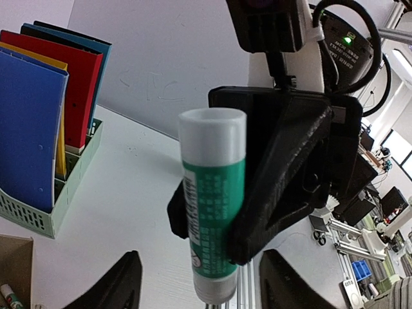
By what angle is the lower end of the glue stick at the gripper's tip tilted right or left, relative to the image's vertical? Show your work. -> Ends: lower (210,304); upper (212,108)
Result: left by 1 degree
